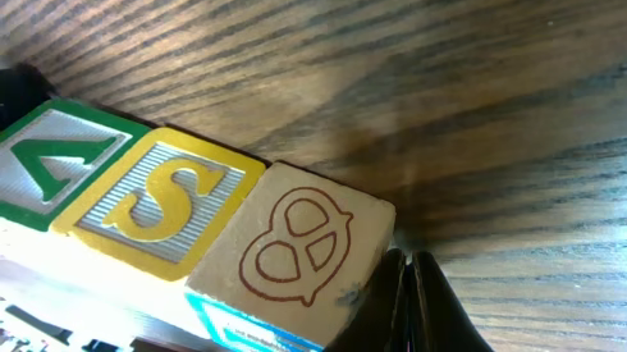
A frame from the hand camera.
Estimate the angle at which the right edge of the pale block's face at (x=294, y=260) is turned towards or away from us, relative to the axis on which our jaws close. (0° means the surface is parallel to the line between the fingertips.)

Away by 4°

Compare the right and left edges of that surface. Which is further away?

Left

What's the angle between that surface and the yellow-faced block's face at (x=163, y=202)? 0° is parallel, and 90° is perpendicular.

2°

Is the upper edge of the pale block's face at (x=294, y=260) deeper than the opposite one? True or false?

True

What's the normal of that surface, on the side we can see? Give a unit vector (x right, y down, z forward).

x=-0.12, y=-0.48, z=-0.87

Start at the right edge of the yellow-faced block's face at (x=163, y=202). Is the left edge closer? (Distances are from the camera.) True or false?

False

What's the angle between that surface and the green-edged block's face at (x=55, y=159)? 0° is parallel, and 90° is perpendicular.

2°

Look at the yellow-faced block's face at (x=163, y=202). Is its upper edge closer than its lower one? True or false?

False

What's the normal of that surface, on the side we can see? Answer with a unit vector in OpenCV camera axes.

x=-0.15, y=-0.48, z=-0.86

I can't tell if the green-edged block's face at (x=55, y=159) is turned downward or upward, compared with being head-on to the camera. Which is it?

Up

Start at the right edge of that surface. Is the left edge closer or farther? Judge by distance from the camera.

Farther

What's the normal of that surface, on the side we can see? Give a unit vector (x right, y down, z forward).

x=-0.13, y=-0.50, z=-0.86

